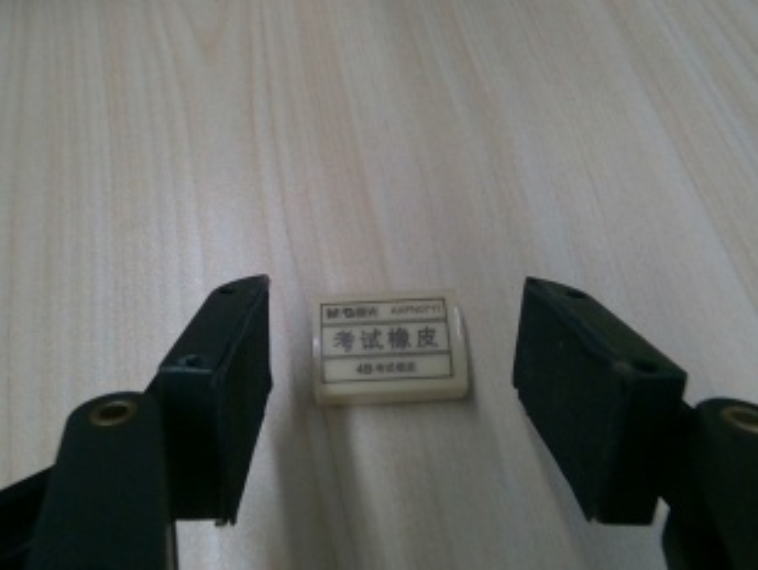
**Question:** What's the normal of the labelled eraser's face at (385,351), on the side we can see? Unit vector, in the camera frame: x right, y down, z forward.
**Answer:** (0.01, -0.31, -0.95)

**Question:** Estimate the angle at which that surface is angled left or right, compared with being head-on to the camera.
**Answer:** 1 degree right

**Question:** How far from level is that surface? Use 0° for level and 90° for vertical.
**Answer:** 2 degrees

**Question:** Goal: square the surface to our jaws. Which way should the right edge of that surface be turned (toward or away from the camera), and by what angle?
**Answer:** Turn it 4 degrees away from the camera

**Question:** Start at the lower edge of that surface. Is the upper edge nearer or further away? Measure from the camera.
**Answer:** Further away

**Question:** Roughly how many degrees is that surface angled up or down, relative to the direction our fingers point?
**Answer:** 36 degrees up

